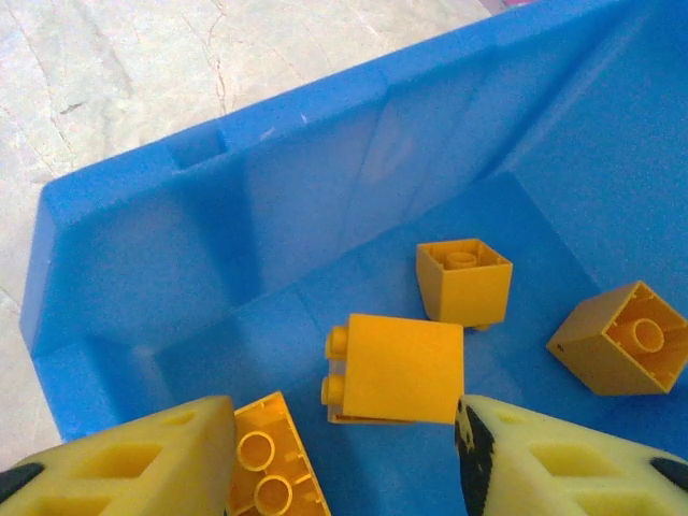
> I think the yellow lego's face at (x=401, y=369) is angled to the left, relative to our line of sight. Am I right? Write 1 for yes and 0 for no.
0
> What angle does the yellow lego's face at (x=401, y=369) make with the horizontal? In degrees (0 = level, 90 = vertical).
2 deg.
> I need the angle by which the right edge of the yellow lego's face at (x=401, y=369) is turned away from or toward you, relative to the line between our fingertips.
8 deg away.
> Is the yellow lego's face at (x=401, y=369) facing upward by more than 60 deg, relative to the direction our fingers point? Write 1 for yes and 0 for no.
0
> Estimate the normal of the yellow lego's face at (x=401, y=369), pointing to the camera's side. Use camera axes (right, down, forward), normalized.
[0.13, -0.31, -0.94]
